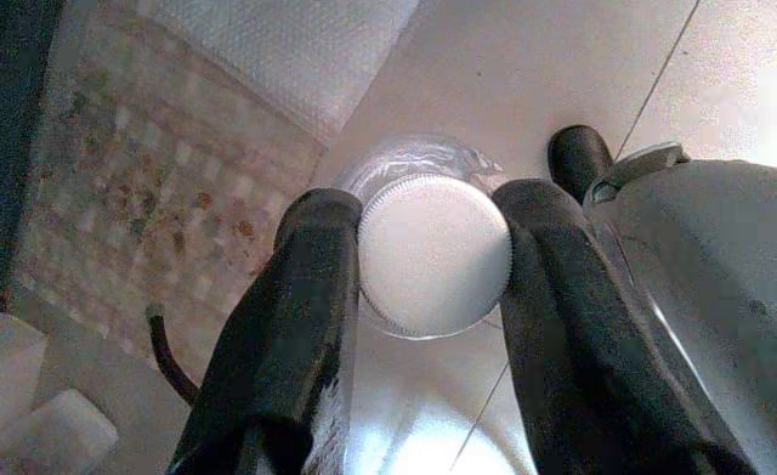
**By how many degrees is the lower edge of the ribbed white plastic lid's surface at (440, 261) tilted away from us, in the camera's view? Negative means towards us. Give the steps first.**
Normal (right, down, forward): [0.06, 0.39, -0.92]
Result: 26

